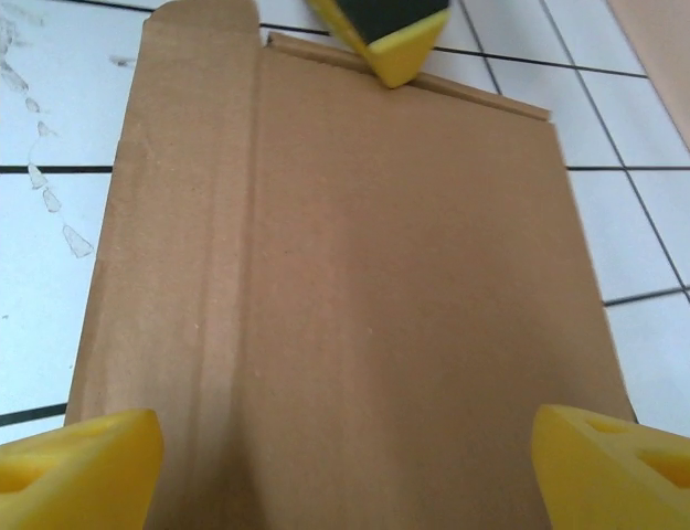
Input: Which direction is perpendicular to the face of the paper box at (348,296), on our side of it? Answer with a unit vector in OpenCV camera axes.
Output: (0.34, -0.37, -0.86)
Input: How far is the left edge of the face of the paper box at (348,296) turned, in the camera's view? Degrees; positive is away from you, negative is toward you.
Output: -21
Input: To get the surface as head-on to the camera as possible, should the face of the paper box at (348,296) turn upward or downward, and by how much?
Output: Turn it 19° down
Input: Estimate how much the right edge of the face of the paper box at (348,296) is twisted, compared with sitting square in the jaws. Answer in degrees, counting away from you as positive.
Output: 20
